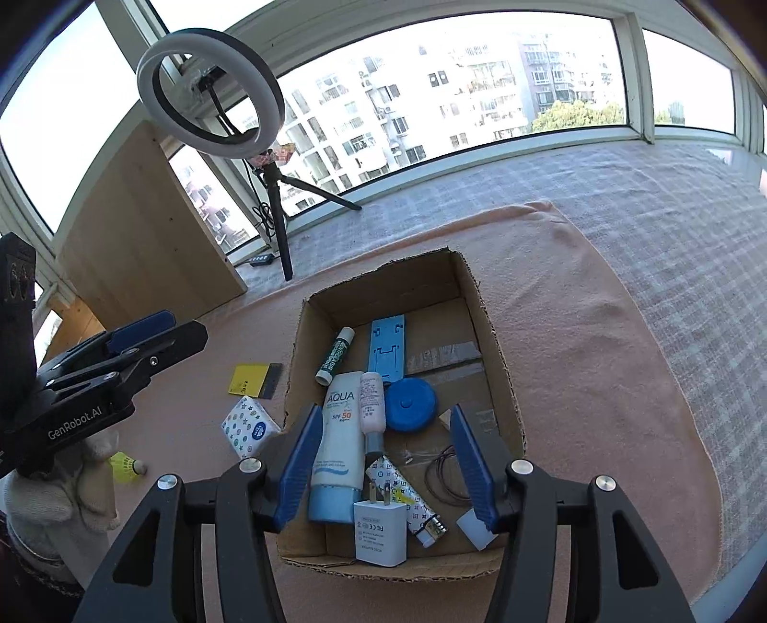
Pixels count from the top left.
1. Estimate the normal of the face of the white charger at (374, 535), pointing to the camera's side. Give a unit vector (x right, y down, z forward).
[-0.59, -0.37, -0.71]
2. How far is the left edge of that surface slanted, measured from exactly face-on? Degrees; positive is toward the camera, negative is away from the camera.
-39
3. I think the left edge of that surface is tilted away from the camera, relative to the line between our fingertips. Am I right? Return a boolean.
True
